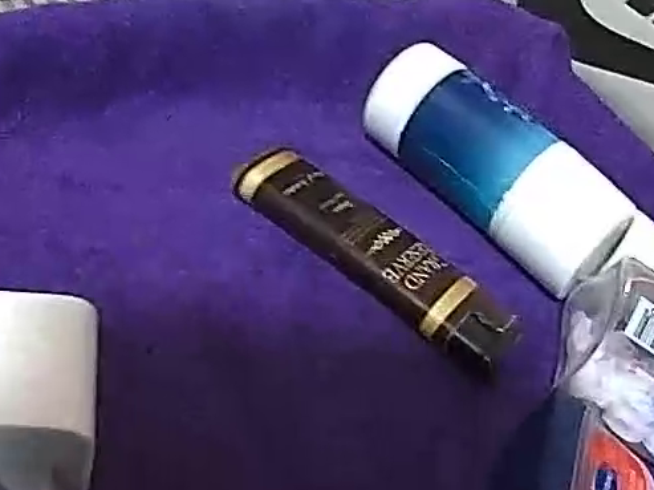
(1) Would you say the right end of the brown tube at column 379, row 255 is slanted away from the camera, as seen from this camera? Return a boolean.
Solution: false
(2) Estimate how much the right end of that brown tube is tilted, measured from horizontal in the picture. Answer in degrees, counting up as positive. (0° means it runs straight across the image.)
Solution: -37
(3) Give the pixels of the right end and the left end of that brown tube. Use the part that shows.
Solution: column 505, row 358 and column 245, row 161
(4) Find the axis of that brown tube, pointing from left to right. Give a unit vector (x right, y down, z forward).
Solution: [0.78, 0.57, -0.28]
